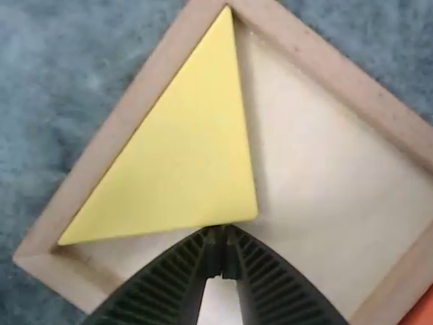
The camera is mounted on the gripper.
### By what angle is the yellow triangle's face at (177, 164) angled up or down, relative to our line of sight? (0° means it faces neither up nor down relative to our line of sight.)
4° down.

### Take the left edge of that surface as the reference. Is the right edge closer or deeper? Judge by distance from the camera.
Closer.

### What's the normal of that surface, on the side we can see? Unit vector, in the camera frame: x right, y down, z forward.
(-0.12, 0.06, -0.99)

